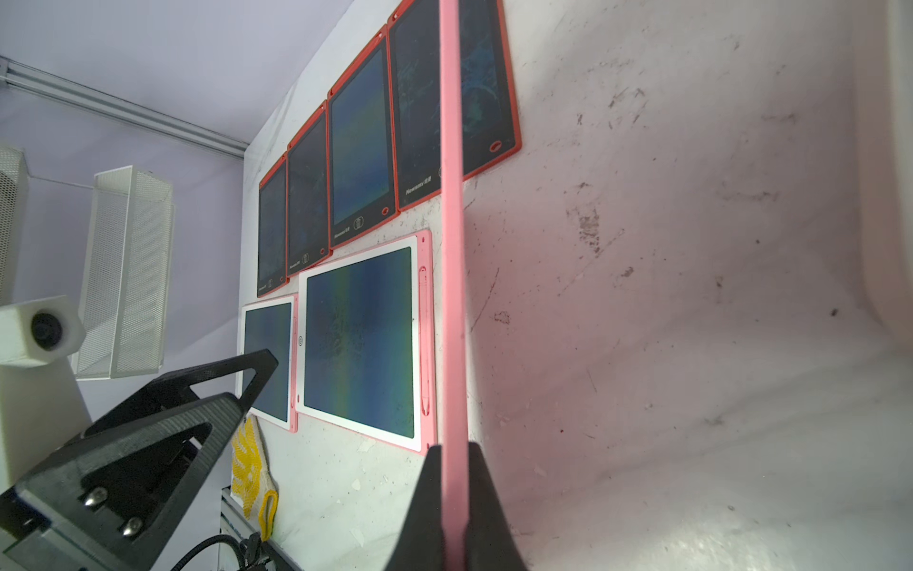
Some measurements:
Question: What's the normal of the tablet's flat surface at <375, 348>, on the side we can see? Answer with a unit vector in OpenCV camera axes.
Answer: x=-0.66, y=-0.07, z=-0.75

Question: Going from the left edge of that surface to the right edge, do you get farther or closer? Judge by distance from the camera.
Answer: Closer

